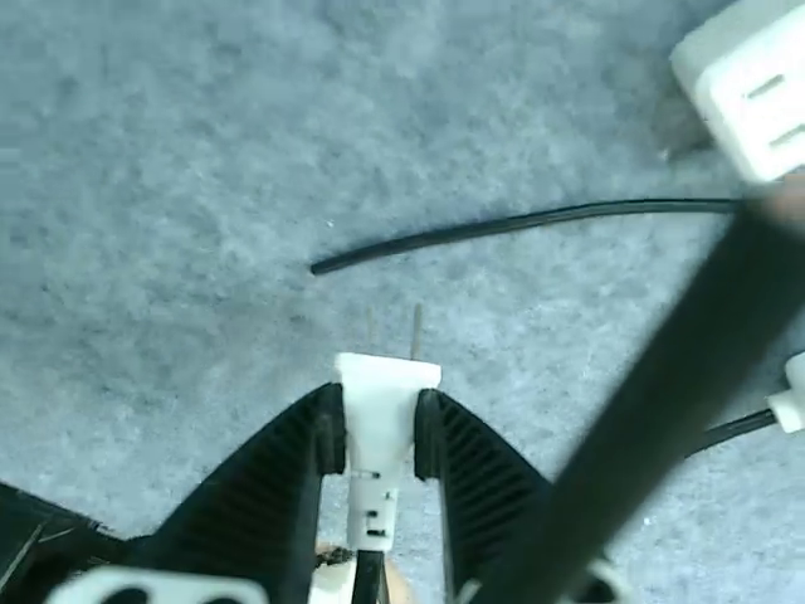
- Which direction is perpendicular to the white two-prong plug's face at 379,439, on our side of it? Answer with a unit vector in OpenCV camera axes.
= x=0.05, y=-0.07, z=-1.00
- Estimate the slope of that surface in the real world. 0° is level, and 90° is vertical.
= 41 degrees
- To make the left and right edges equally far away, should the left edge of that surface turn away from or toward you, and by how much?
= 0 degrees
